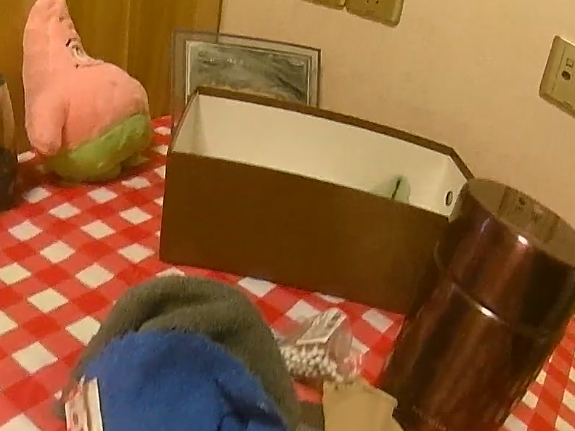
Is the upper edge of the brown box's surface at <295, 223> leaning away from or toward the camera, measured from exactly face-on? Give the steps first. Normal (right, down, forward): (0.02, 0.47, -0.88)
Result: toward
